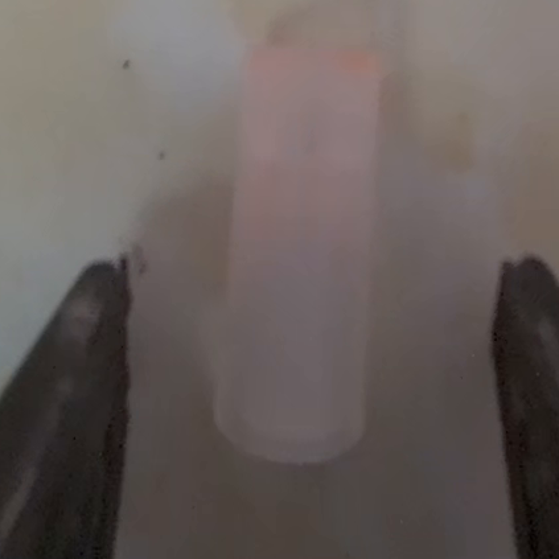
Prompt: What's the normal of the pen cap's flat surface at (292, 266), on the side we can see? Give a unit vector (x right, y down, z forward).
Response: [0.00, 0.19, -0.98]

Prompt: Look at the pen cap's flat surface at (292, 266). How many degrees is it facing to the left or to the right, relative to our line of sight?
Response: right by 1°

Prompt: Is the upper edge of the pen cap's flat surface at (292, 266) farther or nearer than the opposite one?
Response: nearer

